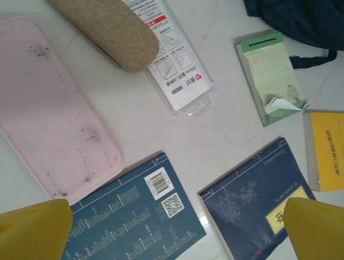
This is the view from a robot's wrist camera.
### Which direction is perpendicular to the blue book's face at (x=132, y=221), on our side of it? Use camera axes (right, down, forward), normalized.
[0.36, -0.13, -0.93]

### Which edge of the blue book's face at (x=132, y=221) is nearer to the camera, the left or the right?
Left.

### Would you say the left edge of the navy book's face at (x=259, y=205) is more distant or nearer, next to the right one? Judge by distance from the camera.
Nearer.

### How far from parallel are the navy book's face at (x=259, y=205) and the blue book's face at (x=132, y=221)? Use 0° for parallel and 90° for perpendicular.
4 degrees.

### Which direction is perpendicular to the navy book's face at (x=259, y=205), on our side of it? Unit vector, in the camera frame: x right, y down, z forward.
[0.31, -0.18, -0.94]

